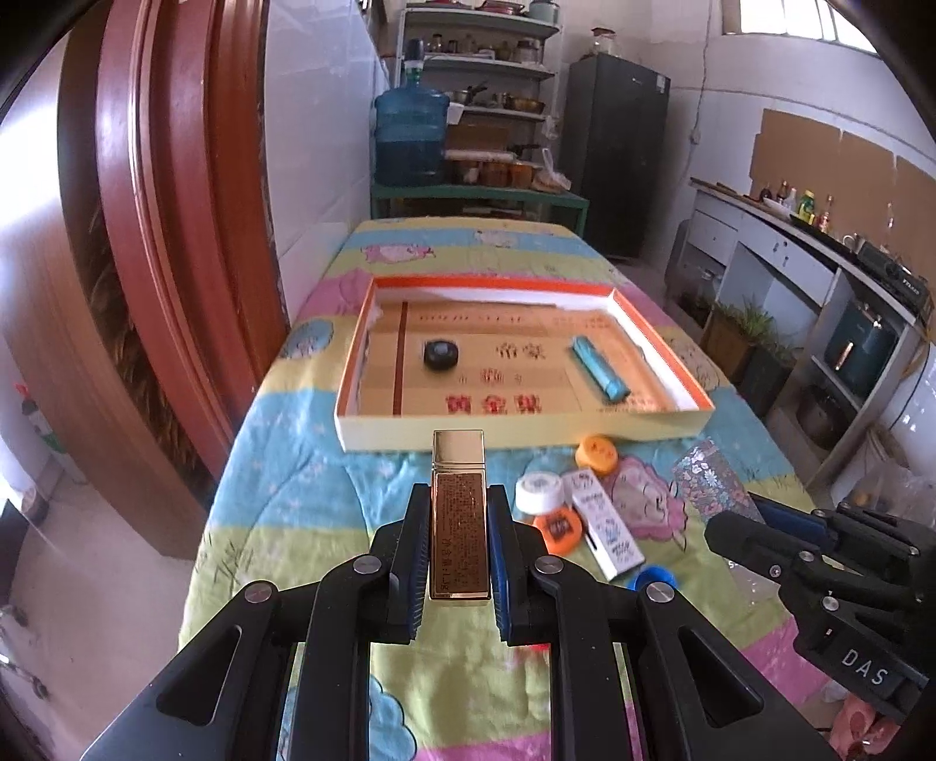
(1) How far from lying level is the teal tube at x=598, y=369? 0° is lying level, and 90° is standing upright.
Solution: 4 degrees
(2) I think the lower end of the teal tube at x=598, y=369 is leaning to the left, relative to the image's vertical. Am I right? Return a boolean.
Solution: false
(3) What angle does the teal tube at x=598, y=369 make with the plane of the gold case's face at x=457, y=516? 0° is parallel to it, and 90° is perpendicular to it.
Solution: 11 degrees
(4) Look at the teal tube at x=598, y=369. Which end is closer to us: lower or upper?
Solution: the lower end
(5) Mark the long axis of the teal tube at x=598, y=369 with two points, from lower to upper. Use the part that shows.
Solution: x=622, y=401 and x=573, y=338
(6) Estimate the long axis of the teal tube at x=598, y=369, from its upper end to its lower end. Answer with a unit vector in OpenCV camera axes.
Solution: [0.28, 0.66, -0.70]
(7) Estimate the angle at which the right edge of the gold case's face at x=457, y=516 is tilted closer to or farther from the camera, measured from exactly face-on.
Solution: farther from the camera by 1 degree
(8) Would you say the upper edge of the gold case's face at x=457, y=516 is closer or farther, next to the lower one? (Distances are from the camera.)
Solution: farther
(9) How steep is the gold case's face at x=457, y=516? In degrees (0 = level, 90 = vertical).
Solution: 16 degrees
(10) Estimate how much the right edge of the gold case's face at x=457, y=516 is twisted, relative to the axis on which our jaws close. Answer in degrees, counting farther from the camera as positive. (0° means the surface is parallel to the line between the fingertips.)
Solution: 1
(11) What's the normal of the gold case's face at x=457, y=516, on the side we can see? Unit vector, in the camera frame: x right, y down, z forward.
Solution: [0.05, -0.58, -0.81]
